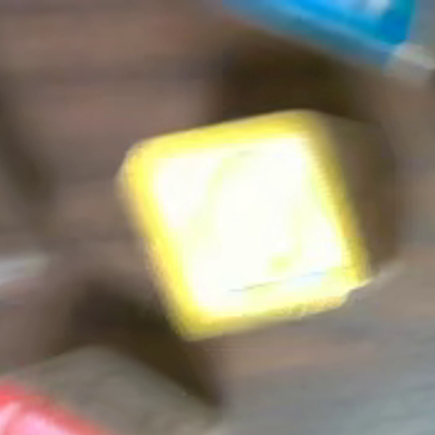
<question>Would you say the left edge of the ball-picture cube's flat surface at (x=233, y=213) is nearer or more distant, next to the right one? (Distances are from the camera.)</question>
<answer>more distant</answer>
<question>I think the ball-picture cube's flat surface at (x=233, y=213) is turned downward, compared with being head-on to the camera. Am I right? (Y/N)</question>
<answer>N</answer>
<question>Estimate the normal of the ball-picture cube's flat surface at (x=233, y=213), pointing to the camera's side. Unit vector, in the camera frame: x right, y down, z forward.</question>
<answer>[-0.36, -0.21, -0.91]</answer>
